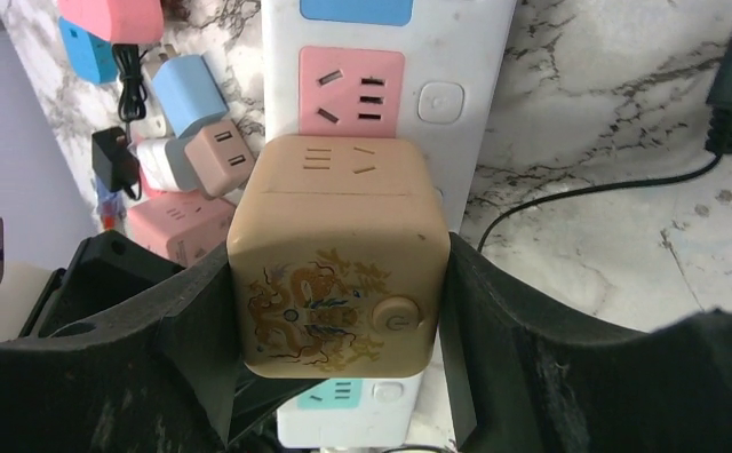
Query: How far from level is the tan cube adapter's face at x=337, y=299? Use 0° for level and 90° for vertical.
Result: 42°
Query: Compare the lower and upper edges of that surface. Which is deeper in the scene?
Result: the lower edge
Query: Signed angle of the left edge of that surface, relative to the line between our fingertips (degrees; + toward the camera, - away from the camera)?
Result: 3
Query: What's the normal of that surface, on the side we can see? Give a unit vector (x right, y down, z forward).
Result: x=0.04, y=0.51, z=-0.86
